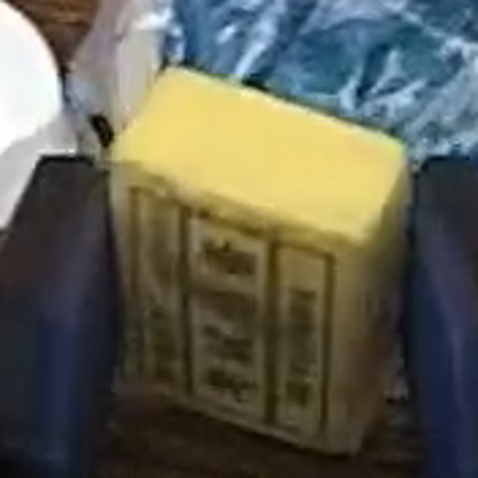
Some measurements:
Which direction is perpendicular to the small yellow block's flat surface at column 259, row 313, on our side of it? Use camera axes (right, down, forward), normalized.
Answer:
x=-0.43, y=0.65, z=-0.63
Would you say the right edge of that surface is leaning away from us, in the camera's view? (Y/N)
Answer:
N
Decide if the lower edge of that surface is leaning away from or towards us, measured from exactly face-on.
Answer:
Away
